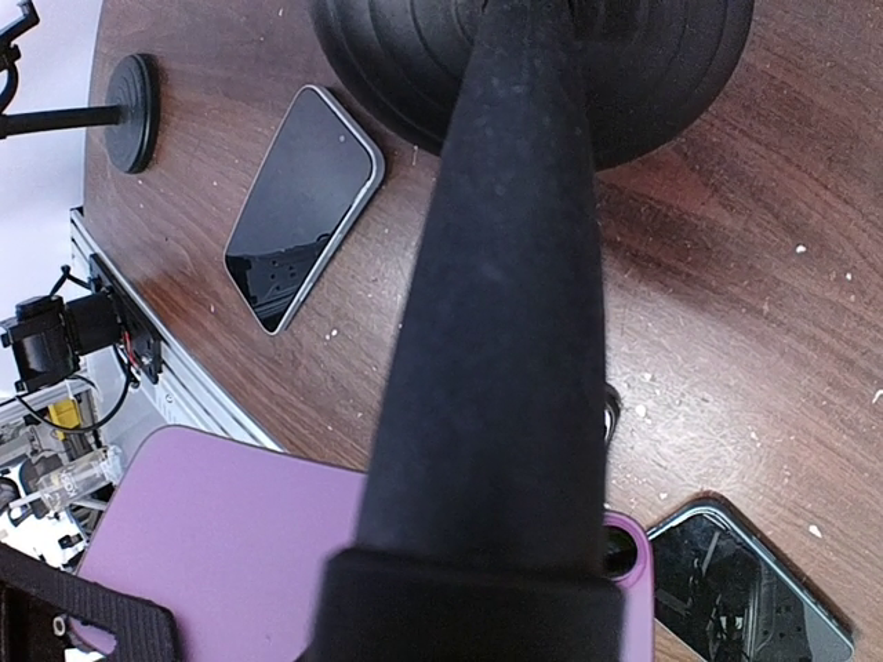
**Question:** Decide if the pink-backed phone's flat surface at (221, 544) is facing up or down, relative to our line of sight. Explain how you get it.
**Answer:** Normal (right, down, forward): [0.10, -0.68, -0.72]
Result: Up

